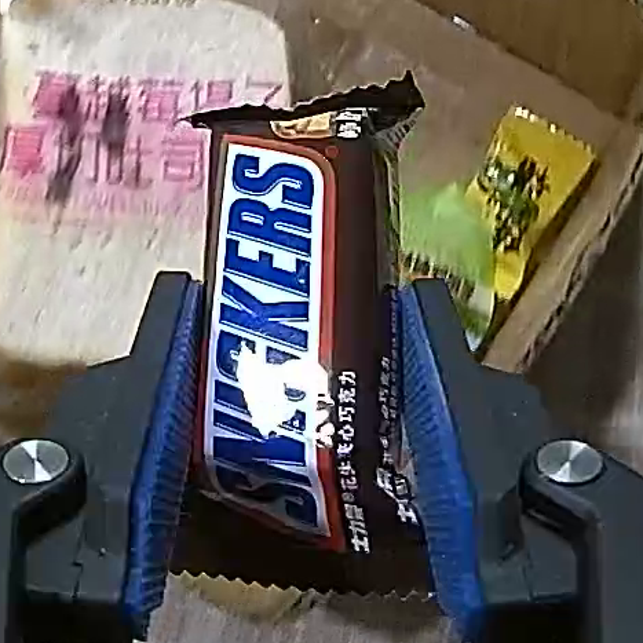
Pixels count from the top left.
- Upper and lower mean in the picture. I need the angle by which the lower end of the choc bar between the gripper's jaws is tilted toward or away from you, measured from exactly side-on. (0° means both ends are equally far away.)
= Toward me by 6 degrees
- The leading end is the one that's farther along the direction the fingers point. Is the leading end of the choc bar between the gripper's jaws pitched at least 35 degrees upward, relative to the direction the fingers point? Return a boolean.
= True
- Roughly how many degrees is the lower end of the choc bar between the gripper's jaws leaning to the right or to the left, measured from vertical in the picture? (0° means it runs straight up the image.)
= To the left by 1 degree
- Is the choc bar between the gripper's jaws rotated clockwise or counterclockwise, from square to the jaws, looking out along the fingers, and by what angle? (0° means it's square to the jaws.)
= Clockwise by 2 degrees
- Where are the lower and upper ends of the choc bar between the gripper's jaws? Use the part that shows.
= (295, 594) and (308, 77)
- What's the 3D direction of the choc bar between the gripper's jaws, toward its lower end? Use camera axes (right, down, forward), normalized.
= (-0.02, 0.99, -0.12)
